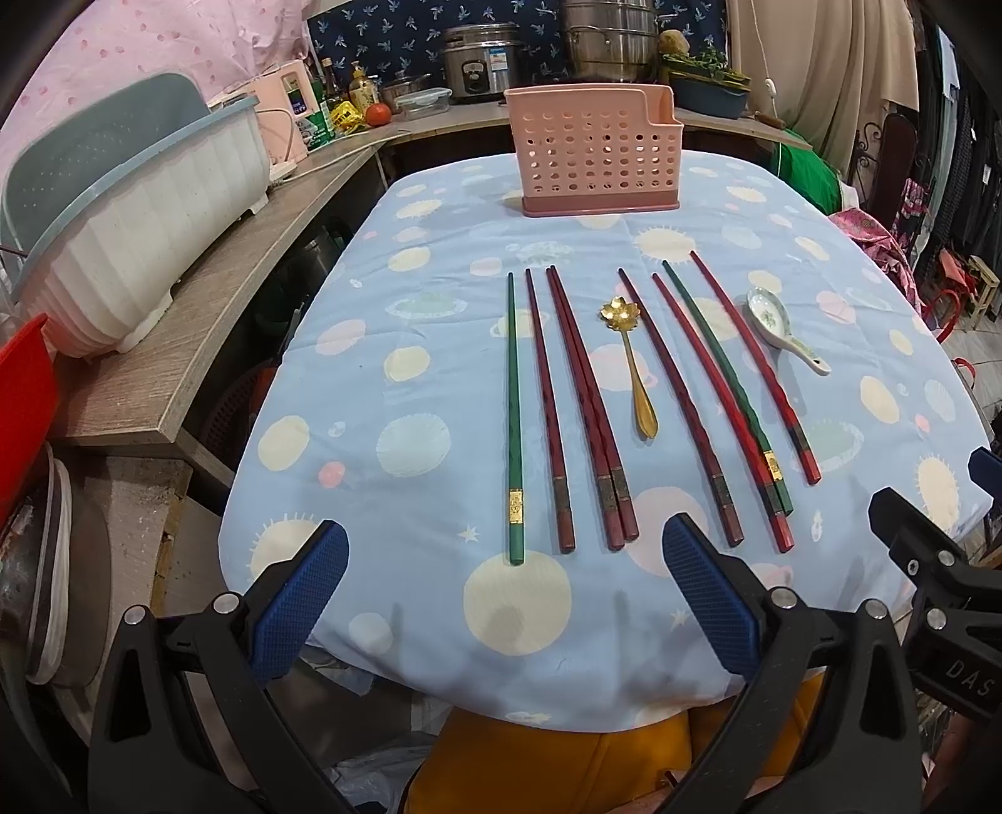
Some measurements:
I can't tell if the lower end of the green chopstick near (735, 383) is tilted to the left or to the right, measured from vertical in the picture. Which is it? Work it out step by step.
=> Ends: lower (789, 514); upper (662, 261)
Result: to the right
